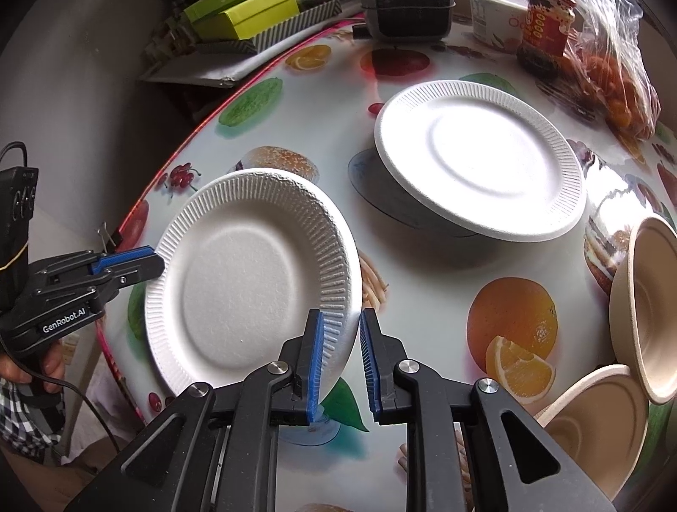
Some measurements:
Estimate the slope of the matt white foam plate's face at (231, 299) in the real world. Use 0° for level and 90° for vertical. 4°
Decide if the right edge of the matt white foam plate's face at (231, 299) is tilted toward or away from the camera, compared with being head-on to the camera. toward the camera
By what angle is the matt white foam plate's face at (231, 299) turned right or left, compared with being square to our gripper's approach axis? left by 15°
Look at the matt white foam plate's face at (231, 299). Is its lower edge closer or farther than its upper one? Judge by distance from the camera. closer
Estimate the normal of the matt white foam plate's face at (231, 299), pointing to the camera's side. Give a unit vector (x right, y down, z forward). x=-0.21, y=-0.28, z=-0.94
